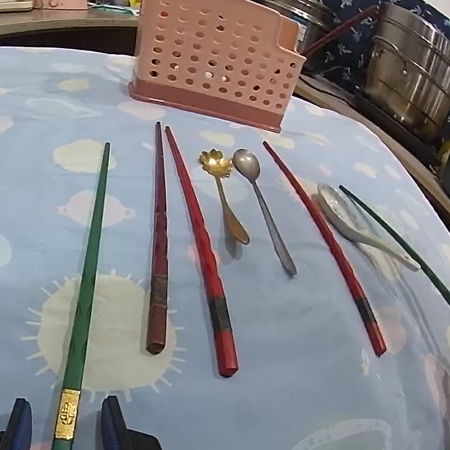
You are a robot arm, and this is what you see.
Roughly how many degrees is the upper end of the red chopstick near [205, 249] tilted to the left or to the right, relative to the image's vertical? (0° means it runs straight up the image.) to the left by 14 deg
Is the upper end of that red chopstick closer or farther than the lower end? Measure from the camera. farther
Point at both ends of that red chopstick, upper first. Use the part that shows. [166, 126] and [229, 376]
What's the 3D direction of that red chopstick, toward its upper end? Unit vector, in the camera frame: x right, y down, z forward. (-0.22, -0.64, 0.74)
